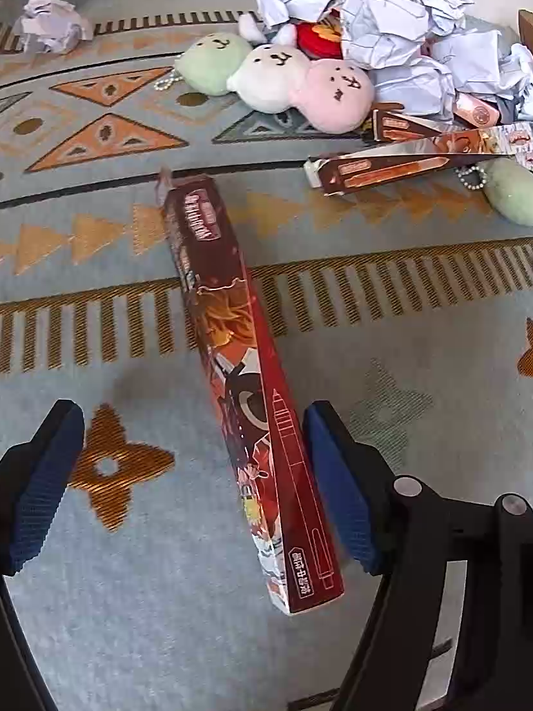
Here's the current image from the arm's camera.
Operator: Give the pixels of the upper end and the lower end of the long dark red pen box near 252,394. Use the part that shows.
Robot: 185,179 and 311,608
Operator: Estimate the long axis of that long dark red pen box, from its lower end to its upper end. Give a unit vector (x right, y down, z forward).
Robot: (-0.30, -0.89, 0.36)
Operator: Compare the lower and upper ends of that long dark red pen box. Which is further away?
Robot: the upper end
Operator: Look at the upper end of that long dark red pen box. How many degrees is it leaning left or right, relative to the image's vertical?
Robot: left by 16 deg
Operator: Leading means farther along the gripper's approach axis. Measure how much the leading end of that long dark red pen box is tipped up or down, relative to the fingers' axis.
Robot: up by 42 deg
